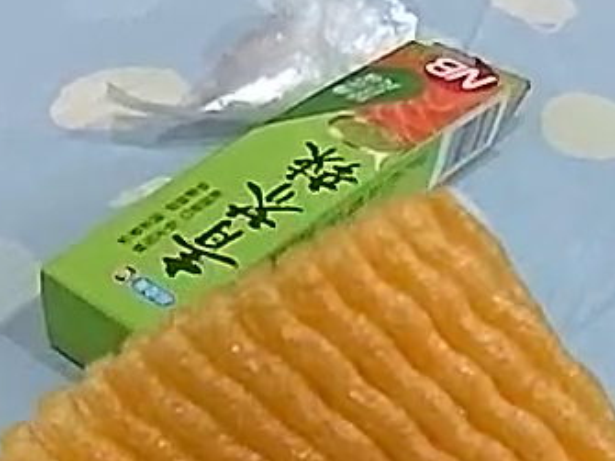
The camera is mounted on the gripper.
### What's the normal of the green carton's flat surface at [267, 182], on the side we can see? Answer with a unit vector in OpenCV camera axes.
x=0.05, y=-0.75, z=-0.66

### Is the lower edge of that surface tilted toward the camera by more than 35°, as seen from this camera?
Yes.

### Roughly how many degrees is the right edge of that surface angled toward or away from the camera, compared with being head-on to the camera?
2° away from the camera.

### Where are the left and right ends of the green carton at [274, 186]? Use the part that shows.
[43, 329] and [516, 63]

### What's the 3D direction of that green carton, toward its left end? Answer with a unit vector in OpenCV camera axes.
x=-0.70, y=0.43, z=-0.57

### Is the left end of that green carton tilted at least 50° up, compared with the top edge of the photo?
No.

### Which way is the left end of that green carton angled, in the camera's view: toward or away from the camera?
Toward the camera.

